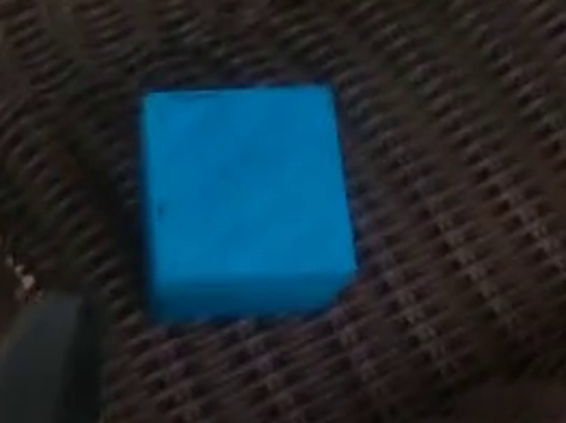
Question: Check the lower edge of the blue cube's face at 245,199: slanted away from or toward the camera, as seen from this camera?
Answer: Toward.

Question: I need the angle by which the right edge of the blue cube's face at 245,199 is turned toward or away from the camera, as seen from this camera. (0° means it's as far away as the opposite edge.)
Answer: Away by 8°.

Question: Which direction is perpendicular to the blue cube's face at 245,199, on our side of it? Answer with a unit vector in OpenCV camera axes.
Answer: x=0.16, y=-0.27, z=-0.95

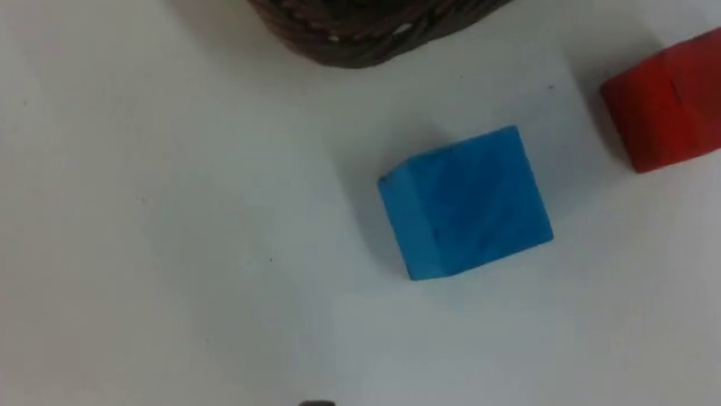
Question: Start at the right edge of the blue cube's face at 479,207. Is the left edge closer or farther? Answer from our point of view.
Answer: Closer.

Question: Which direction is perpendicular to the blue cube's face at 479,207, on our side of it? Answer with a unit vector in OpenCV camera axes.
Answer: x=0.17, y=-0.18, z=-0.97

